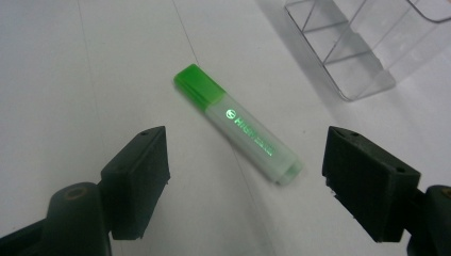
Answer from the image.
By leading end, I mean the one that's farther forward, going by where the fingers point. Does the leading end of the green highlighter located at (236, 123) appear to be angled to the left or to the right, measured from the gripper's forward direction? to the left
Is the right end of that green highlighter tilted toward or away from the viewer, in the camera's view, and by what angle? 14° toward the viewer
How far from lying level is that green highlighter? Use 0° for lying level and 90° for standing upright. 0°
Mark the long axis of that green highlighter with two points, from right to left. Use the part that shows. (293, 178) and (181, 70)
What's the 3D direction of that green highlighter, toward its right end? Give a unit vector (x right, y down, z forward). x=0.69, y=0.68, z=-0.24
